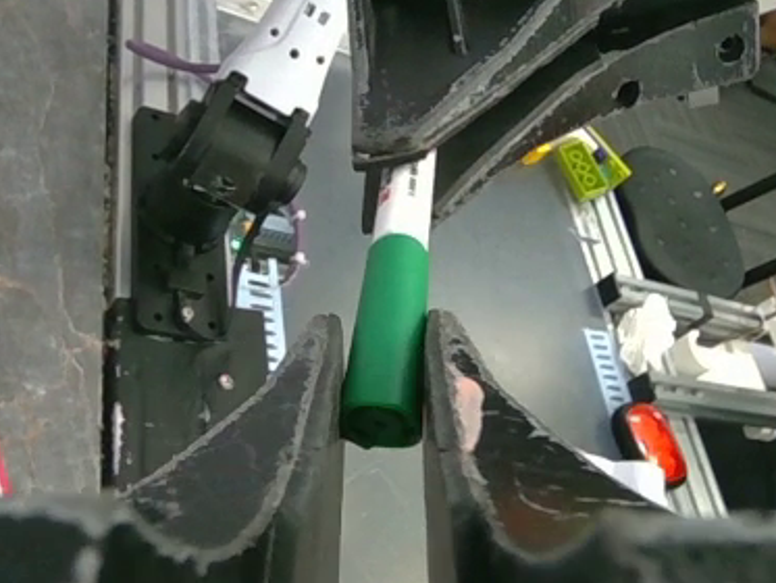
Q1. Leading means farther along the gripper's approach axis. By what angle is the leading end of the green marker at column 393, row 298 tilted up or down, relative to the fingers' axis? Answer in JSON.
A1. {"direction": "down", "degrees": 15}

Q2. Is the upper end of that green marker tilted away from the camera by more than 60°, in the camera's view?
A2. No

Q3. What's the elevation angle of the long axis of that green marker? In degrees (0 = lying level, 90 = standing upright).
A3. 9°

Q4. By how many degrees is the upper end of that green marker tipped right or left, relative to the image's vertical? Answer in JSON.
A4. {"direction": "right", "degrees": 7}

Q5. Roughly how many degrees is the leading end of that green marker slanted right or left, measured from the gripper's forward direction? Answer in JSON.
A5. {"direction": "right", "degrees": 5}

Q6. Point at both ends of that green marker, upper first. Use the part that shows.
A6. column 410, row 152 and column 375, row 448

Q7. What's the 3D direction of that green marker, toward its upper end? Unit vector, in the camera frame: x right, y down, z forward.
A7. (0.08, -0.65, 0.76)

